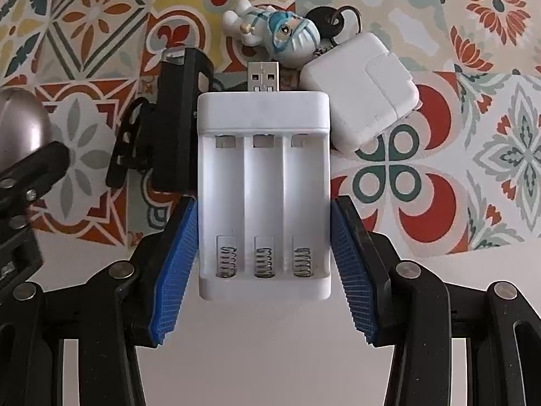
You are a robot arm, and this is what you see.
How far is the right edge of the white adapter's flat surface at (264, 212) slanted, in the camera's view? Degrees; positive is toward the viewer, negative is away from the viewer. 2
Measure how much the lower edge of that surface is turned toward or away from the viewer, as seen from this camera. 3 degrees away
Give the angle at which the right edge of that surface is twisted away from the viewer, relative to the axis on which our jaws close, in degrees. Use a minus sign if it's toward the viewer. -2
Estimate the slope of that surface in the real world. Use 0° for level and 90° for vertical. 5 degrees
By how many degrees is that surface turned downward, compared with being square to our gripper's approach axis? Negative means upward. -27
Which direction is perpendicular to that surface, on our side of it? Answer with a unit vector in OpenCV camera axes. x=-0.01, y=0.03, z=-1.00
